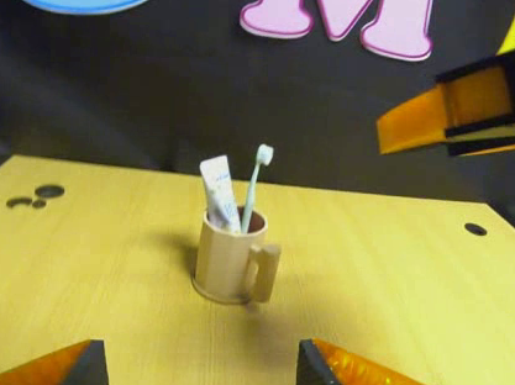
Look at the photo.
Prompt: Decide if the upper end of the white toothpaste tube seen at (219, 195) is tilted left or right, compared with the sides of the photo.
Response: left

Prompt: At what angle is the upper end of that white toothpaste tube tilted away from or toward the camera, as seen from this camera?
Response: toward by 1°

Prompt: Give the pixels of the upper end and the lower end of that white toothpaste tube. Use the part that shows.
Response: (211, 157) and (227, 234)

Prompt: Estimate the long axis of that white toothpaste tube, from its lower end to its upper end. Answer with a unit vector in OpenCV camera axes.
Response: [-0.18, -0.98, -0.03]

